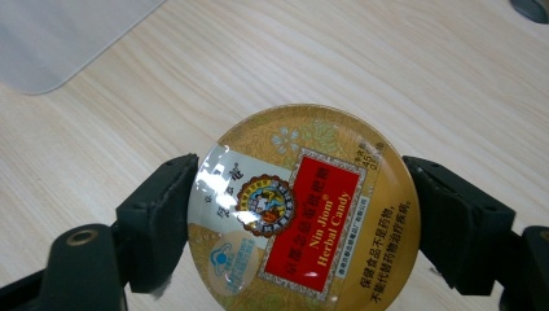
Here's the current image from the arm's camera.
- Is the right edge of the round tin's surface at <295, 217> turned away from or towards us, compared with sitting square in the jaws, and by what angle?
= towards us by 1 degree
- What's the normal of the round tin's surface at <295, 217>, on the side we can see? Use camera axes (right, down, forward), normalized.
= [-0.02, -0.11, -0.99]
